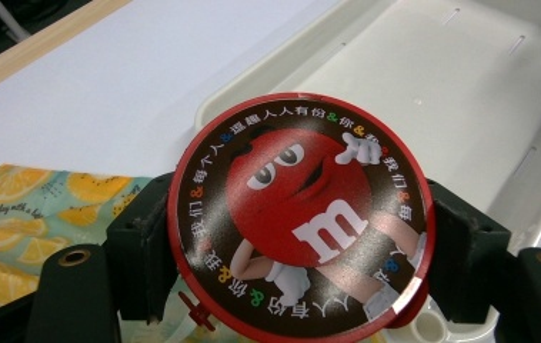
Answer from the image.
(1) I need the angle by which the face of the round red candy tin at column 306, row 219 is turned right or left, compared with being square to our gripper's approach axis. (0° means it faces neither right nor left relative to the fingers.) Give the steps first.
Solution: Normal (right, down, forward): x=0.05, y=-0.40, z=-0.91
Fingers: x=-0.02, y=-0.30, z=0.95
Result: right by 2 deg
